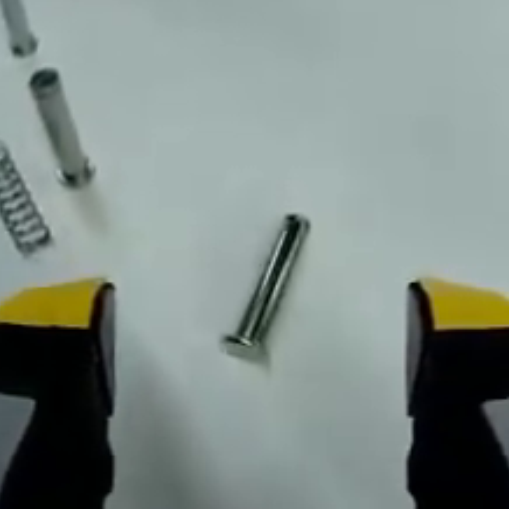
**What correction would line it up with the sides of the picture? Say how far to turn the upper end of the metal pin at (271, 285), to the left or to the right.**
turn it left by 22 deg

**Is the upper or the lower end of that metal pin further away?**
upper

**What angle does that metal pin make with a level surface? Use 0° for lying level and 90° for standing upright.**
2 deg

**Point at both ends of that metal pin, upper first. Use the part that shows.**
(298, 214) and (242, 356)

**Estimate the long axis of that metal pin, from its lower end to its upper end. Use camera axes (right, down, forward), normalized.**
[0.35, -0.85, 0.39]

